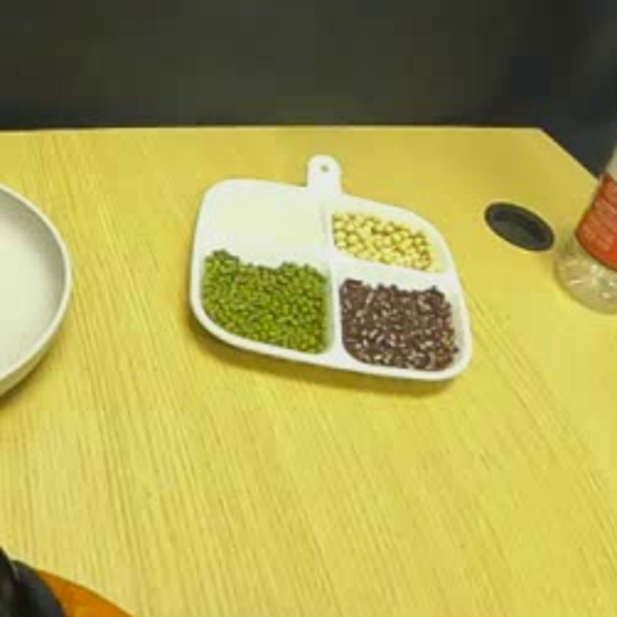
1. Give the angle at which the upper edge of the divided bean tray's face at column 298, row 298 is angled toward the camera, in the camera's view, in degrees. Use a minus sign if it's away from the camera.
-47
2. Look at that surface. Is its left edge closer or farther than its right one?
closer
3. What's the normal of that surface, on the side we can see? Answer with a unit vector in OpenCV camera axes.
(0.26, -0.69, -0.67)
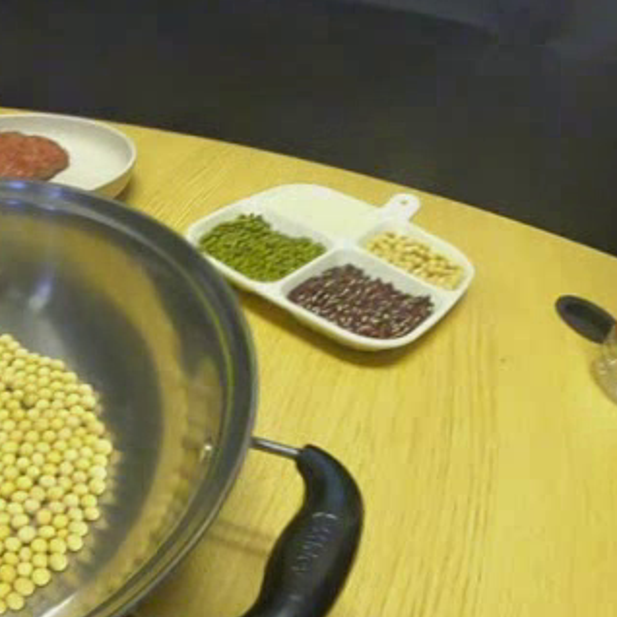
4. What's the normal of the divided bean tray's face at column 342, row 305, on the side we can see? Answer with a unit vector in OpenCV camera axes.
(0.21, -0.78, -0.59)
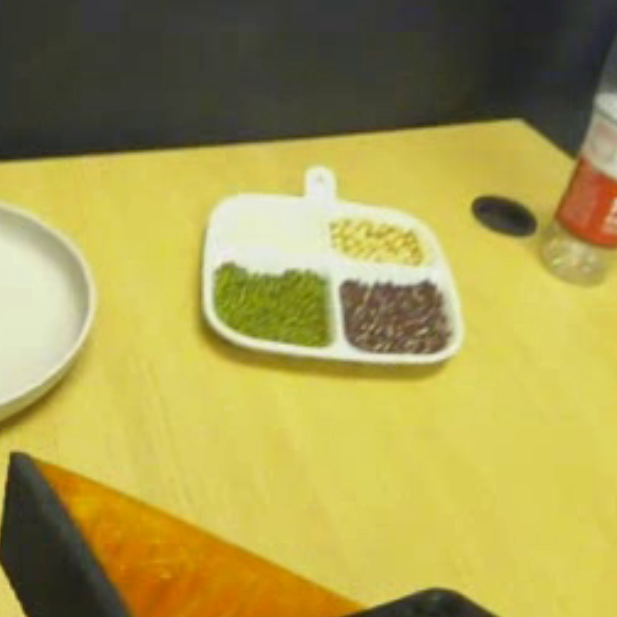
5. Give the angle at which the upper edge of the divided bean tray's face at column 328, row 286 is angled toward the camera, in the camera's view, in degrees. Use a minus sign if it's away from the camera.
-49
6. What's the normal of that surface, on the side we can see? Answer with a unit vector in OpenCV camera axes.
(0.21, -0.72, -0.67)
